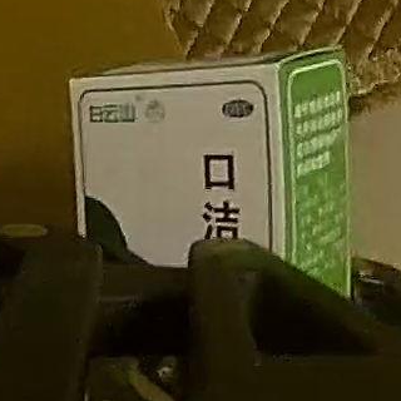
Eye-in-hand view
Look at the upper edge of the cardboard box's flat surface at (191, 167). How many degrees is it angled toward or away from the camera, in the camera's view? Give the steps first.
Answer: Normal (right, down, forward): (-0.51, 0.17, -0.85)
Result: 9 degrees toward
